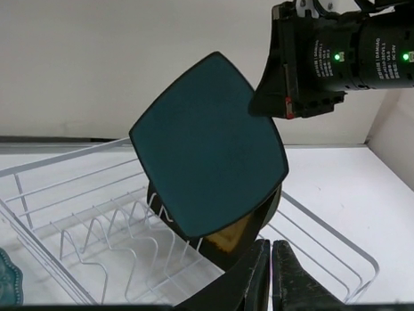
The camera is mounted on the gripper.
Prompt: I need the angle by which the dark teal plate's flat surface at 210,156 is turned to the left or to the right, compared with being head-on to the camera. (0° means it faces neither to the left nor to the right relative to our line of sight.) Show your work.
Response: Normal (right, down, forward): (-0.56, 0.03, -0.83)
Result: 34° left

